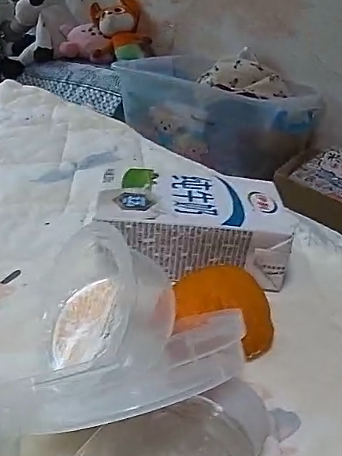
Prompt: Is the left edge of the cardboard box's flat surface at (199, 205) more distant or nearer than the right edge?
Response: Nearer

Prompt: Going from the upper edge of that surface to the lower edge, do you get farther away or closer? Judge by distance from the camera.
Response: Closer

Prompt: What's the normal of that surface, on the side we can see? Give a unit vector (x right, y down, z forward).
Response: x=0.09, y=-0.84, z=-0.54

